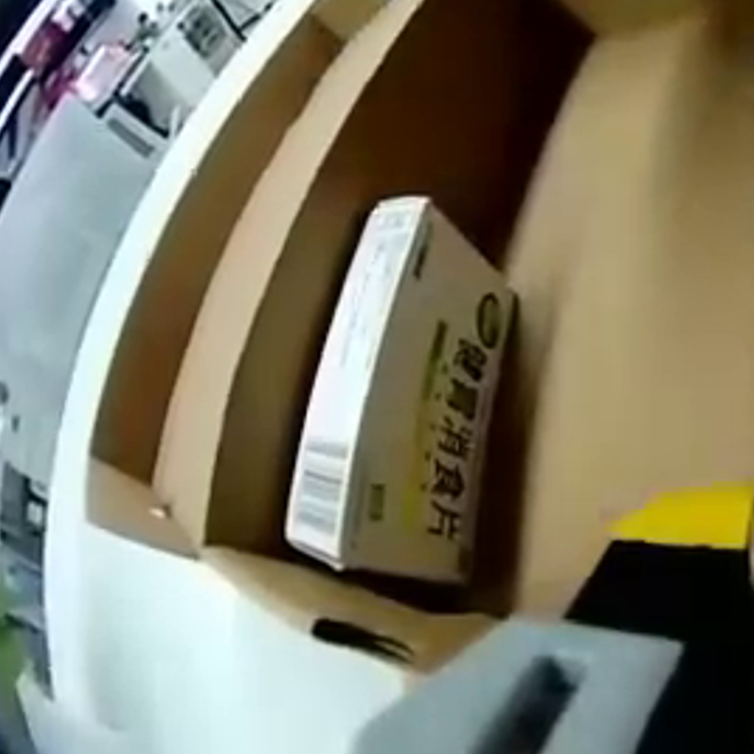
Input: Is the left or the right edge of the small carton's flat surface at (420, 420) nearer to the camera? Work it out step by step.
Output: Normal (right, down, forward): [0.67, 0.05, -0.74]
Result: Left.
